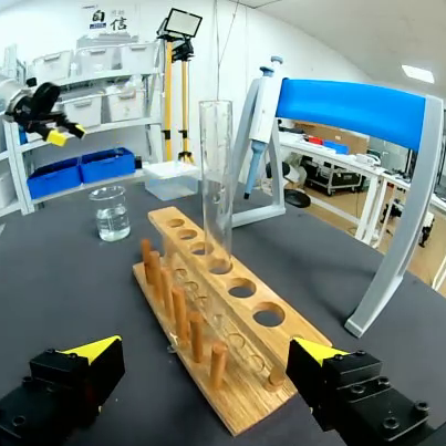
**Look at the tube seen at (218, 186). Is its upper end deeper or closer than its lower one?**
Closer

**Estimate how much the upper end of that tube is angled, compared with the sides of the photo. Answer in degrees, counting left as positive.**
1

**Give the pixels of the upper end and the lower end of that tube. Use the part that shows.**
(216, 101) and (220, 273)

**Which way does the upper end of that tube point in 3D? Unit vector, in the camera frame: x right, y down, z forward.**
x=-0.01, y=-0.88, z=-0.48

